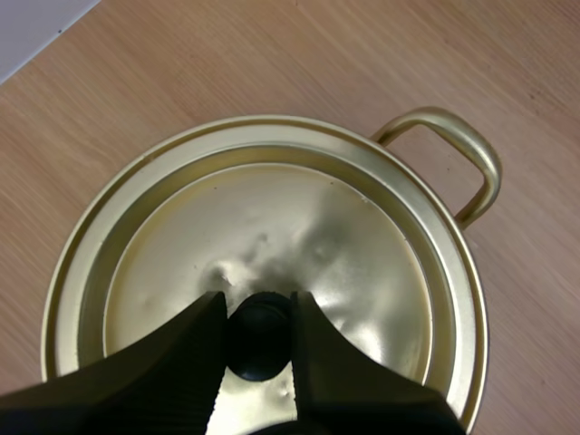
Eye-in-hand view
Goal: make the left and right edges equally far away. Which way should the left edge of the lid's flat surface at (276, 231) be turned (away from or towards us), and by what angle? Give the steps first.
Normal (right, down, forward): [0.01, 0.00, -1.00]
Result: turn it 2 degrees towards us

